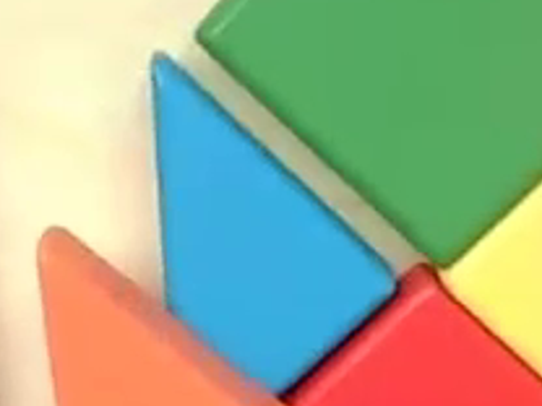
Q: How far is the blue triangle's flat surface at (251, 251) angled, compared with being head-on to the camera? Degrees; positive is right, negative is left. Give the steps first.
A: Normal (right, down, forward): (-0.07, 0.27, -0.96)
Result: -5
